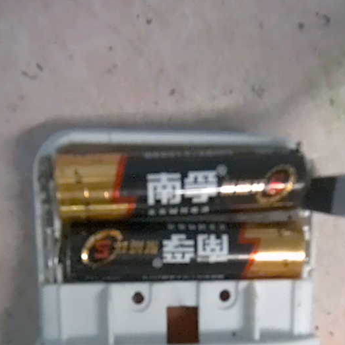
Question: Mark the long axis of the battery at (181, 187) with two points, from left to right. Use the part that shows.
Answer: (54, 190) and (308, 183)

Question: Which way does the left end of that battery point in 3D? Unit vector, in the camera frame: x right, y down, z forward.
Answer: (-0.99, 0.02, -0.12)

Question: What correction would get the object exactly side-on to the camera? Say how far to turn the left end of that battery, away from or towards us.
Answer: Turn it away from us by 8°.

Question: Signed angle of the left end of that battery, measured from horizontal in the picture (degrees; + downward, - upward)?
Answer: 2

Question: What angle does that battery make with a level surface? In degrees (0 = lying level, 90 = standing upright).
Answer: 8°.

